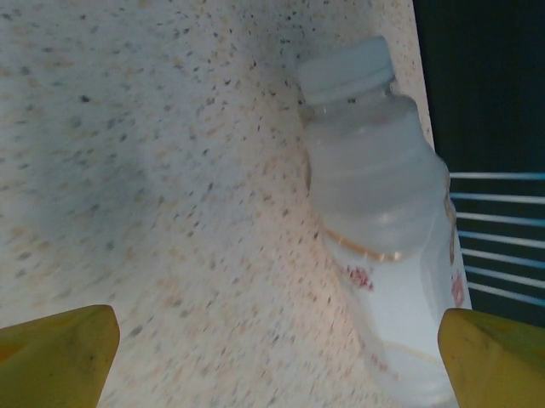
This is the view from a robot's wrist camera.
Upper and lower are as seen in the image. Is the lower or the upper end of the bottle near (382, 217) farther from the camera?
The lower end

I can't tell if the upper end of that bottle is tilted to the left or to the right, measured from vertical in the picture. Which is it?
To the left

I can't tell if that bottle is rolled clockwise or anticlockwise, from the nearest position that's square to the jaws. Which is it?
Anticlockwise

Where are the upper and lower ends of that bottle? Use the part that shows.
(343, 48) and (425, 407)

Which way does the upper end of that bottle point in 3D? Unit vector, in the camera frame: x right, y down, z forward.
x=-0.30, y=-0.91, z=-0.28

